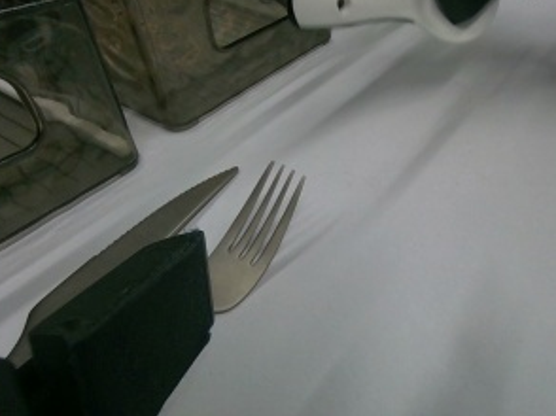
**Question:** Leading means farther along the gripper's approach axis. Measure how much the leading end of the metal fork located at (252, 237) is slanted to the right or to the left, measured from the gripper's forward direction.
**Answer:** Right by 12°.

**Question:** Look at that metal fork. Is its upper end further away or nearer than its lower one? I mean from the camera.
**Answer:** Further away.

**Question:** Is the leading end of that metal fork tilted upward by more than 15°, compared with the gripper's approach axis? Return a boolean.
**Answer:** True

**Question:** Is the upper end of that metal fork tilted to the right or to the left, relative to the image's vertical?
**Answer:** Right.

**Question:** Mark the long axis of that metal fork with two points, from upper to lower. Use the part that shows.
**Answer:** (289, 167) and (214, 312)

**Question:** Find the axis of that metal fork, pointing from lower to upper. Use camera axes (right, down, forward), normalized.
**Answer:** (0.34, -0.69, 0.64)

